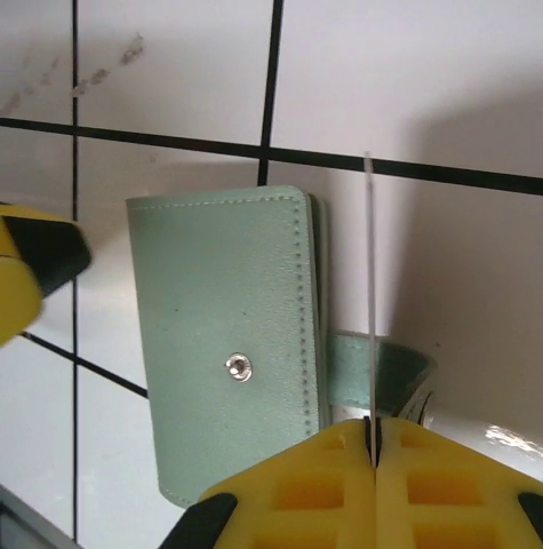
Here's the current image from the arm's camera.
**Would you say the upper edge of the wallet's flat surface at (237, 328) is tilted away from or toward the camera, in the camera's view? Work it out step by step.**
Normal (right, down, forward): [-0.61, 0.15, -0.78]
Result: Toward the camera

